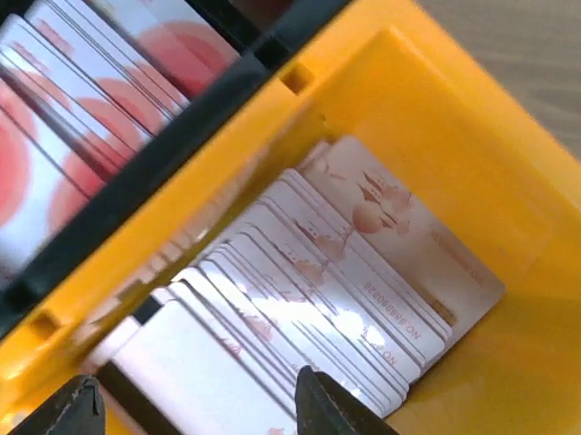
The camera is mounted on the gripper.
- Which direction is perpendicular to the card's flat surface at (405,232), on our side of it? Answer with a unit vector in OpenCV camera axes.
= [0.15, -0.05, -0.99]
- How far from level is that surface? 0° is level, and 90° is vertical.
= 4°.
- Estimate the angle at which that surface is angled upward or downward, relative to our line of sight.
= 1° upward.
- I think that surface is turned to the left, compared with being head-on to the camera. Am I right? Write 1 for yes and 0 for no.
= 0
